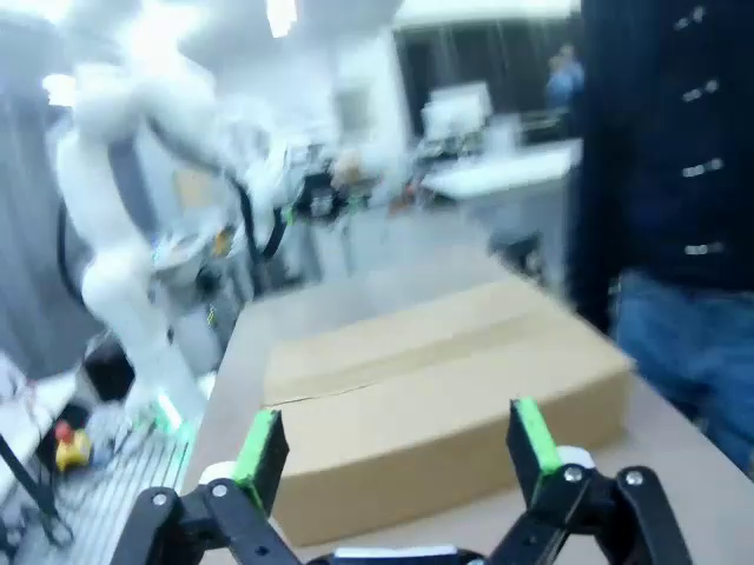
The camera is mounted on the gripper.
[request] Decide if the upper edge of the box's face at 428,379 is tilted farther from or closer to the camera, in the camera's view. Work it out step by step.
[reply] Normal (right, down, forward): x=-0.22, y=-0.91, z=-0.36
Result: Farther from the camera
